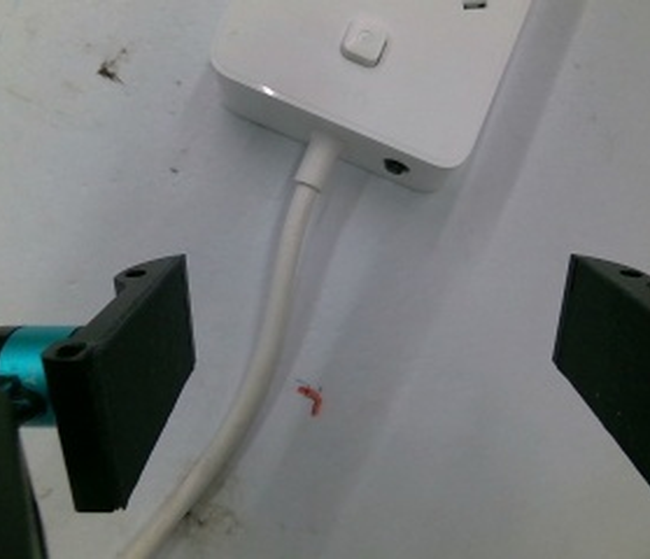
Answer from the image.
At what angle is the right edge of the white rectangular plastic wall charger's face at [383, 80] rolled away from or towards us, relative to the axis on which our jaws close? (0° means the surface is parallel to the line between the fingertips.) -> 4 degrees away from us
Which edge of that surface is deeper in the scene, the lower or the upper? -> the upper edge
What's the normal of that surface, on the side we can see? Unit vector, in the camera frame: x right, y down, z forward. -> [0.05, -0.08, -1.00]
